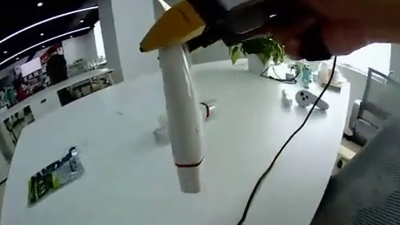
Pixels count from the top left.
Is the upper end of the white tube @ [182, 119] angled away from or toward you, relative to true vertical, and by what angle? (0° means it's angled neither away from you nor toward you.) Away from me by 12 degrees
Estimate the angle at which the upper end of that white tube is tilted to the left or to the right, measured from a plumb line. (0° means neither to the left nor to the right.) To the left by 1 degree
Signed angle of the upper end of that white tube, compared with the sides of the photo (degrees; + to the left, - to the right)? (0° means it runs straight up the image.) 7
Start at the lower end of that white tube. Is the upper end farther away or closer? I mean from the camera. Closer
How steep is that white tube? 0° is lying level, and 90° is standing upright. 78 degrees
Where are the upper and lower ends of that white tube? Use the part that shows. [173, 45] and [192, 193]
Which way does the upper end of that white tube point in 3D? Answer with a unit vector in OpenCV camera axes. (-0.09, -0.98, -0.18)
